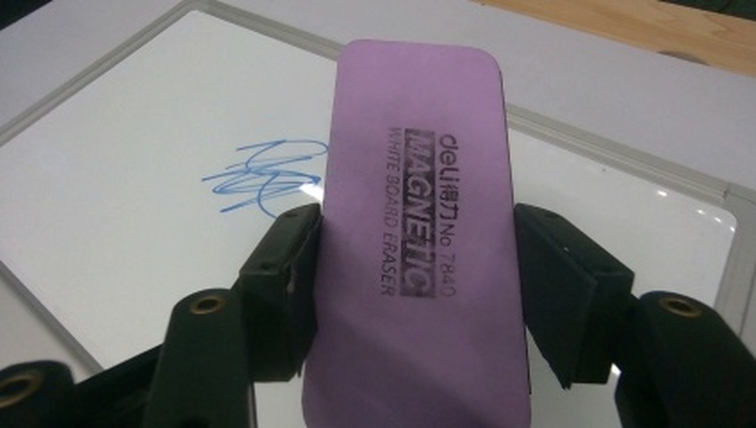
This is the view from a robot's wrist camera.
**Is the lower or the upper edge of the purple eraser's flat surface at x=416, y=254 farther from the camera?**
upper

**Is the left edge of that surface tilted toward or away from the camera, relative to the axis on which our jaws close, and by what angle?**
away by 2 degrees

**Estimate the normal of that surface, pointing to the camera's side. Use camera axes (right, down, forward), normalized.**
(-0.02, -0.29, -0.96)

